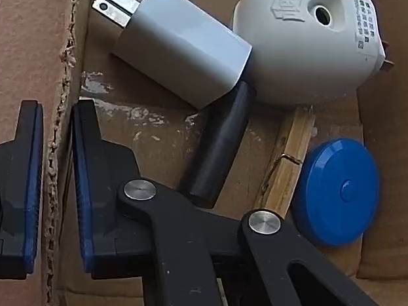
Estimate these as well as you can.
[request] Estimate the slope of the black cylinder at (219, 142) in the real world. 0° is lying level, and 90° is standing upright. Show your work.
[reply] Ends: lower (191, 203); upper (244, 80)
Axis, upper to lower (right, down, forward): [-0.38, 0.89, -0.23]
Up: [0.43, -0.15, -0.89]
Result: 5°
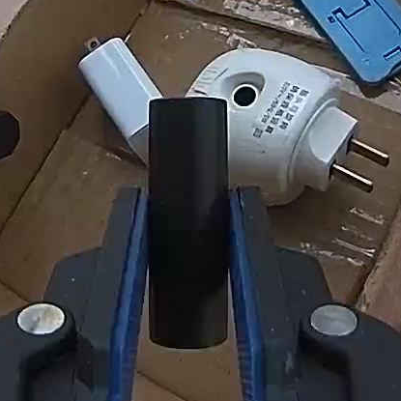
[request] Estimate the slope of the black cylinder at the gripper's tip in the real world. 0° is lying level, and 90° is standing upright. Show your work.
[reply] Ends: upper (184, 98); lower (192, 348)
Axis, lower to upper (right, down, forward): [-0.03, -0.99, -0.12]
Up: [-0.24, -0.31, -0.92]
Result: 25°
